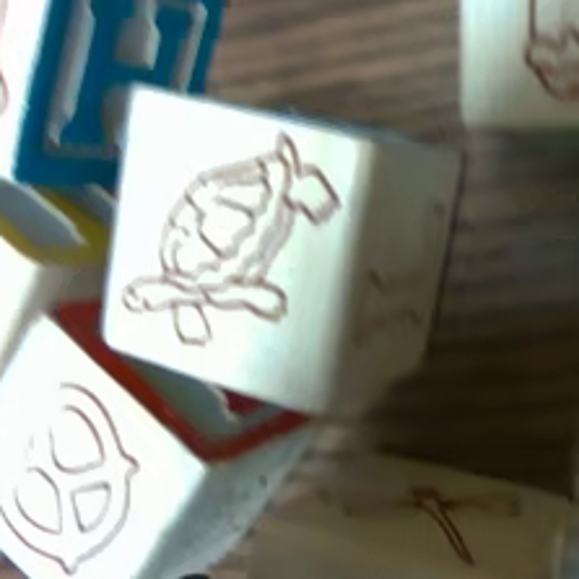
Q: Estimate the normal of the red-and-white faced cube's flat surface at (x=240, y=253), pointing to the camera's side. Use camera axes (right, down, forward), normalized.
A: [-0.52, 0.12, -0.85]
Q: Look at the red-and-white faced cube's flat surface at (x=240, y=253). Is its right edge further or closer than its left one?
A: closer
